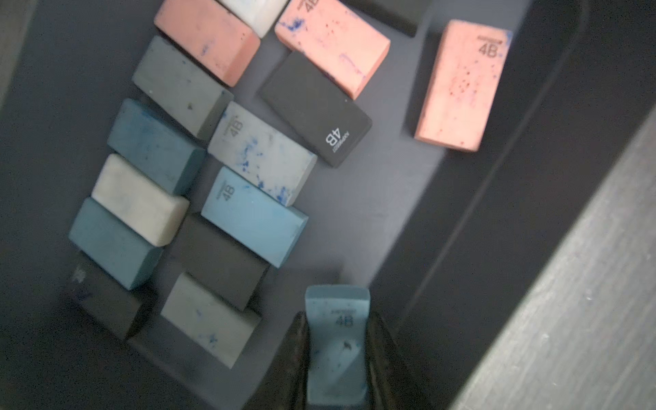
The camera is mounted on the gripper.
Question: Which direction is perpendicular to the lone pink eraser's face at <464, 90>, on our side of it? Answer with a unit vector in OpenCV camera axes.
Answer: x=-0.07, y=0.11, z=-0.99

